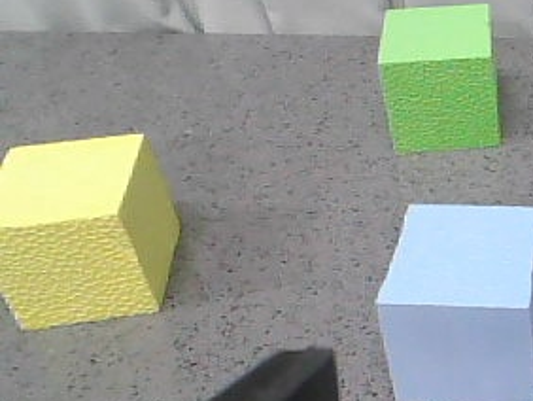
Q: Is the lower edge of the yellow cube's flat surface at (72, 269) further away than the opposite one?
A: Yes
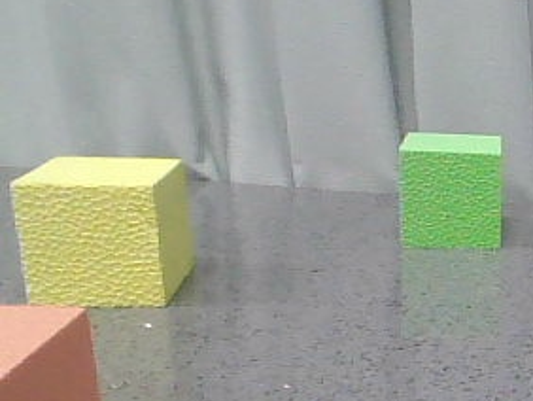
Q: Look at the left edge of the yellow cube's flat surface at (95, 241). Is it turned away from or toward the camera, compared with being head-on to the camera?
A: Away
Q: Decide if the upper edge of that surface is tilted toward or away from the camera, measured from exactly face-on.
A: Toward
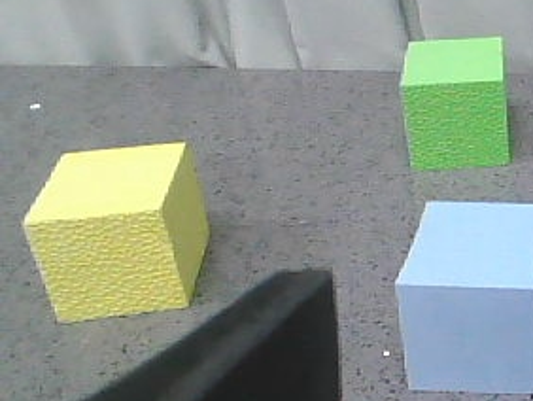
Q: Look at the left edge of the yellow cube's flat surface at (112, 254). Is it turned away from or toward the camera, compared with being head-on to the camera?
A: Away
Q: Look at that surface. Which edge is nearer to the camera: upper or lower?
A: Upper
